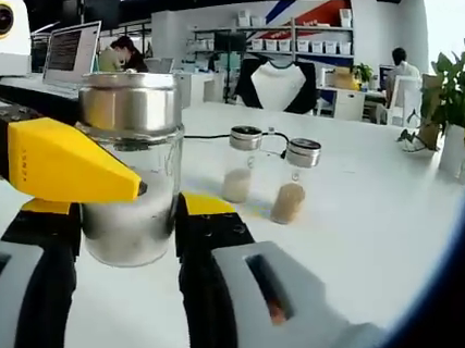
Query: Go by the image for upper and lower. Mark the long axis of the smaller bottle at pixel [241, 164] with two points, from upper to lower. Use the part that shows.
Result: [247, 126] and [232, 202]
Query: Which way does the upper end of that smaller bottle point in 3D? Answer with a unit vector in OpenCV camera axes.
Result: [0.16, -0.88, -0.44]
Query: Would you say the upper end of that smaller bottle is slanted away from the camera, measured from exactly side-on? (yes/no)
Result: no
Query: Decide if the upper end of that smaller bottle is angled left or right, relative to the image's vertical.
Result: right
